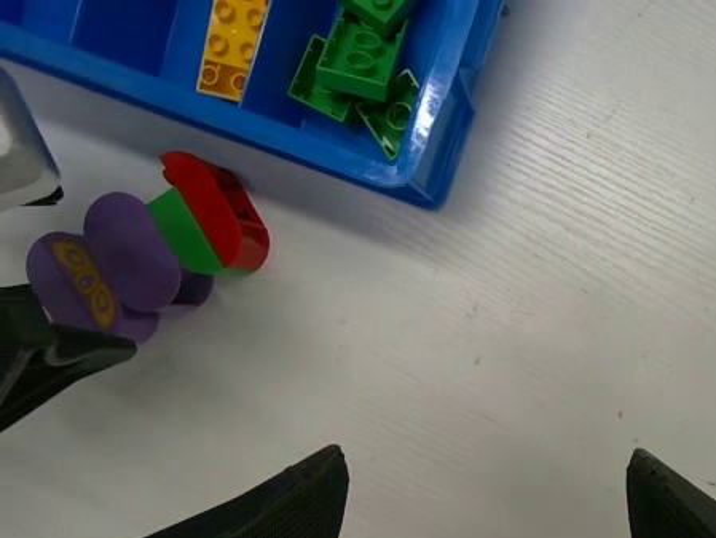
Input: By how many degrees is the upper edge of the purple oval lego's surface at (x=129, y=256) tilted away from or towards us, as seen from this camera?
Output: 4° away from us
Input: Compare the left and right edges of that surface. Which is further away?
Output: The left edge
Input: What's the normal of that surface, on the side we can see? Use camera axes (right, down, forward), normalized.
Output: x=-0.30, y=-0.06, z=-0.95
